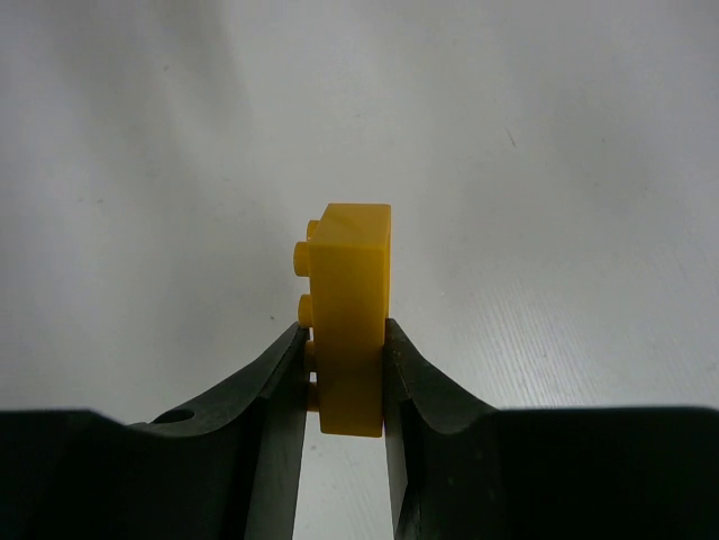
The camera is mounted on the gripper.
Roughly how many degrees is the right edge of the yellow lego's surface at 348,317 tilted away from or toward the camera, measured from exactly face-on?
Toward by 7 degrees.
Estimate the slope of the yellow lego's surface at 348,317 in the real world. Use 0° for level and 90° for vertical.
36 degrees.
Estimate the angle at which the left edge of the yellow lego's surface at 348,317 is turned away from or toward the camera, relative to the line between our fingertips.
Away by 5 degrees.
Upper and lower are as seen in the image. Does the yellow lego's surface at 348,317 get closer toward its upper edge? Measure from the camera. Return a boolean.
True
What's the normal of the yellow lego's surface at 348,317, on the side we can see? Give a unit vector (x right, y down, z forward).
(-0.09, 0.47, -0.88)
